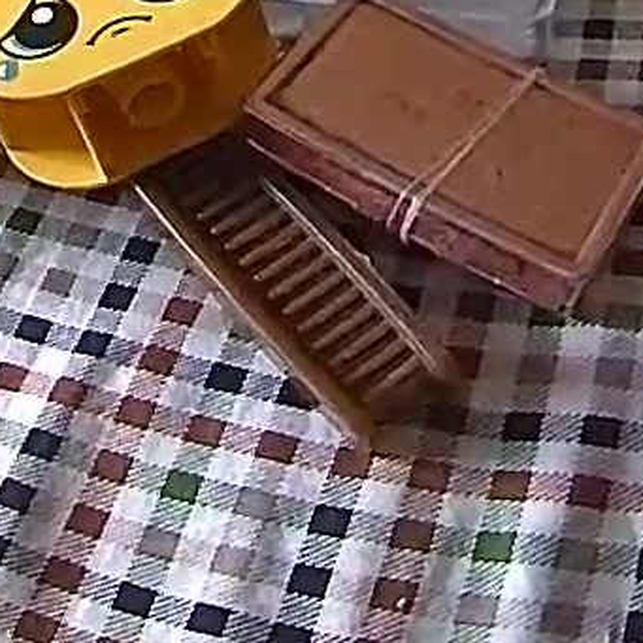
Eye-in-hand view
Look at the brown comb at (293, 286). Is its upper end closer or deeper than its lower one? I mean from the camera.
Deeper
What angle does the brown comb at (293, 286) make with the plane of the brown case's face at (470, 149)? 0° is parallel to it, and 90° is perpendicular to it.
2°
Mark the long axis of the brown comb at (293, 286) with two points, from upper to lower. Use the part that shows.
(175, 150) and (418, 414)
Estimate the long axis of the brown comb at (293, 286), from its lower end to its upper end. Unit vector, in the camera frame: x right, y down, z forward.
[-0.59, -0.69, 0.42]
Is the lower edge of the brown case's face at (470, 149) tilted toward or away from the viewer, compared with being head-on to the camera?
Toward
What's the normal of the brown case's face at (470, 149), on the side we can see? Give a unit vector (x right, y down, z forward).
[-0.04, -0.46, -0.89]
